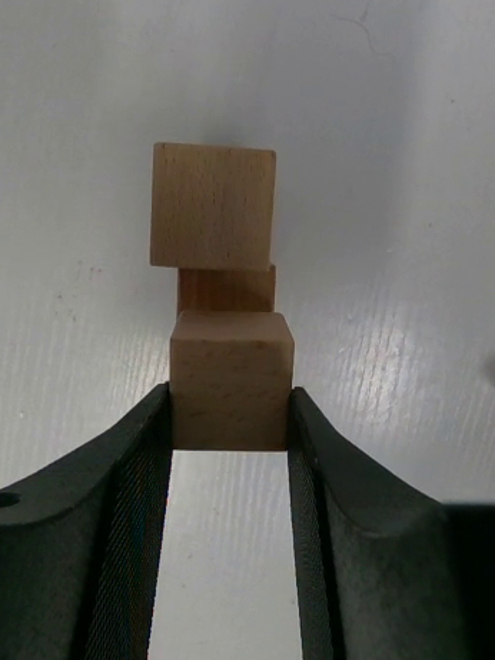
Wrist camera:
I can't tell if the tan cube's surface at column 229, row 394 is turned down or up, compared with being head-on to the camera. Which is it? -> down
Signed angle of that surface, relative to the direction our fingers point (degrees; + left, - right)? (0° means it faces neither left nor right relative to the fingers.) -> -4
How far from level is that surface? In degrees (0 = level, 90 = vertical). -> 1°
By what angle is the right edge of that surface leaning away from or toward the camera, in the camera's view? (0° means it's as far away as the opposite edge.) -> away by 1°
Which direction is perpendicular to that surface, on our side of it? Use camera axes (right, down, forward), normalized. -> [0.04, 0.19, -0.98]
